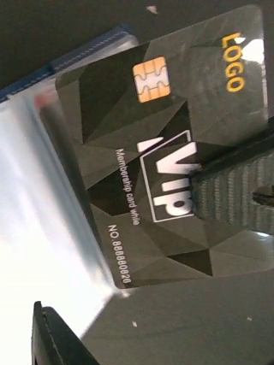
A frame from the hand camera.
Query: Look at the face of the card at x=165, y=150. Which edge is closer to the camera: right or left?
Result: Left
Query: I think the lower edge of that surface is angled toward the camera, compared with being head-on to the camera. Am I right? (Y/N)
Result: N
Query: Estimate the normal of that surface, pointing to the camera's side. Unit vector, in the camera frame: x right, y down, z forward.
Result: [0.11, 0.36, -0.93]
